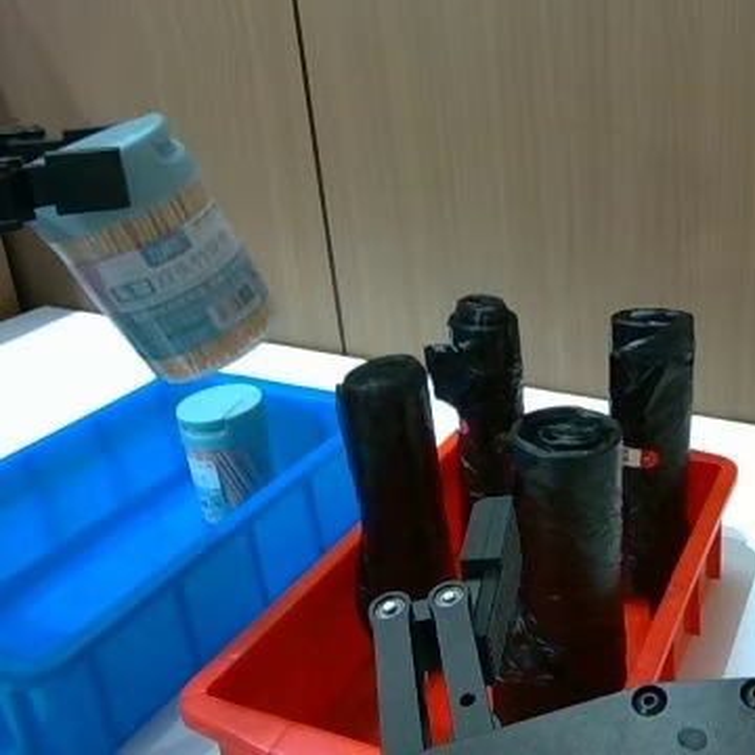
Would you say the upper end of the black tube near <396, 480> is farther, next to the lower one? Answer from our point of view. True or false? false
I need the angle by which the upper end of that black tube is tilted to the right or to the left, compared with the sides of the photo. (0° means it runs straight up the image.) left by 7°
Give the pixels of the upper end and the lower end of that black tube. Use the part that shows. <381, 357> and <411, 610>
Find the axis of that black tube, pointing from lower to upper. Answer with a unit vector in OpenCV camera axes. [-0.12, -0.91, -0.39]
